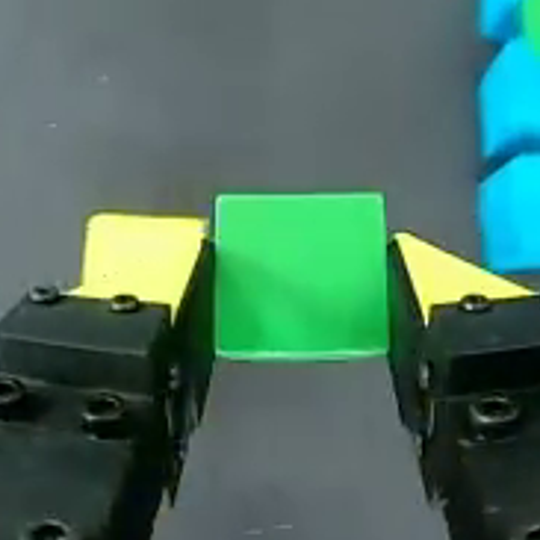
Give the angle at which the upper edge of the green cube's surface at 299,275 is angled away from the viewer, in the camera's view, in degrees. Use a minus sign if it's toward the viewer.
8
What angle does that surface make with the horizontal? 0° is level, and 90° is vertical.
4 degrees
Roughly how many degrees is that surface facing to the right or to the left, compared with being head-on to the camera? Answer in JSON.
{"direction": "none", "degrees": 0}
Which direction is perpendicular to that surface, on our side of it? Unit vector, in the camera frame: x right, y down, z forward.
[-0.04, -0.14, -0.99]
